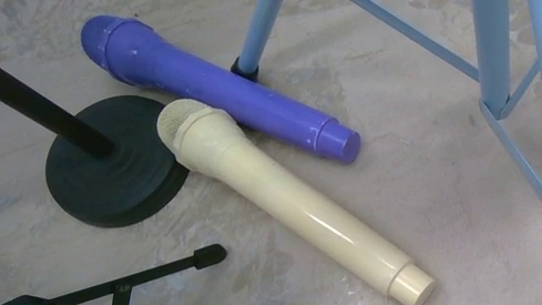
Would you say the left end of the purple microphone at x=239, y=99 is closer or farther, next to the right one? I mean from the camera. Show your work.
Ends: left x=82, y=29; right x=358, y=152
Axis, right to left (right, down, forward): x=-0.77, y=-0.34, z=0.53
Result: Farther.

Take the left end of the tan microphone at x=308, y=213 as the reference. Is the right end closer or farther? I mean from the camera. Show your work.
Ends: right x=427, y=298; left x=163, y=109
Axis, left to right (right, down, forward): x=0.67, y=0.48, z=-0.57
Result: Closer.

